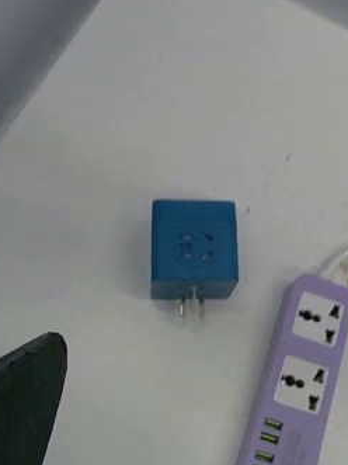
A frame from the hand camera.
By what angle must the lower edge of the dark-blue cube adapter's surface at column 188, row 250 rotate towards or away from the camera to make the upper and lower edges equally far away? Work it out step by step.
Normal (right, down, forward): x=0.03, y=-0.24, z=-0.97
Result: Turn it away from the camera by 12 degrees

